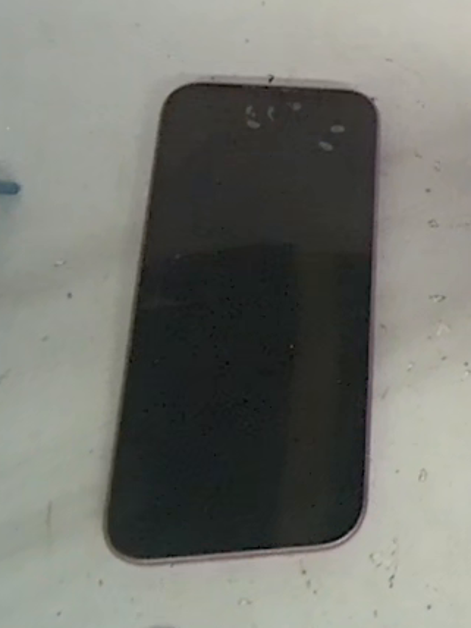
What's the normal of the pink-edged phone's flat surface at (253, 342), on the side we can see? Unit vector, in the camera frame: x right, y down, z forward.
(-0.09, -0.31, -0.95)

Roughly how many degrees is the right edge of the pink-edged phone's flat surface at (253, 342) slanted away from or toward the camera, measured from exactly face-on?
4° toward

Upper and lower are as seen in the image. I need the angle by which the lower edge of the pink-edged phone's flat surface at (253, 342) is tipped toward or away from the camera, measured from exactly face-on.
16° toward

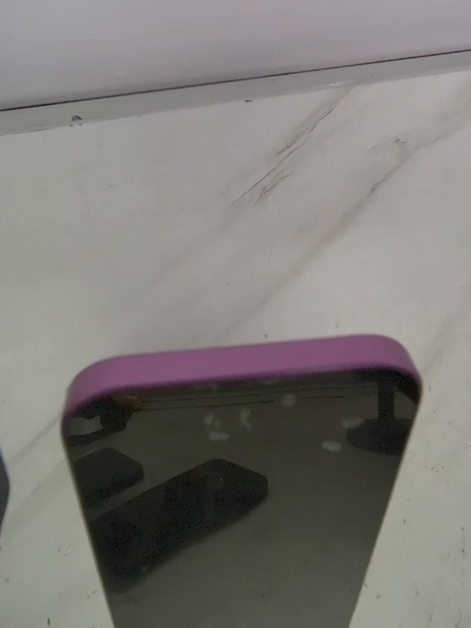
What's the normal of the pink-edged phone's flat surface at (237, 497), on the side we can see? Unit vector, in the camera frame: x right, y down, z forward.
(0.10, 0.70, -0.70)

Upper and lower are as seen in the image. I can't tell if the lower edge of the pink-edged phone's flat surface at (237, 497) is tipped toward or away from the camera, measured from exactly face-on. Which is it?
away

